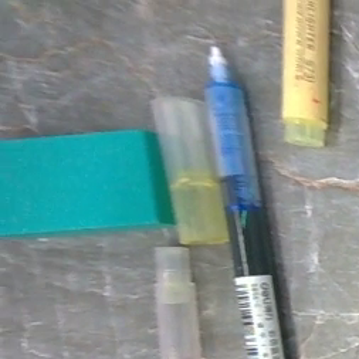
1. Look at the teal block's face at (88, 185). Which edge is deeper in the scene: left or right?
left
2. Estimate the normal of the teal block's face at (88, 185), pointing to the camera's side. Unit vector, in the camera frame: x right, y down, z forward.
[-0.56, -0.08, -0.82]
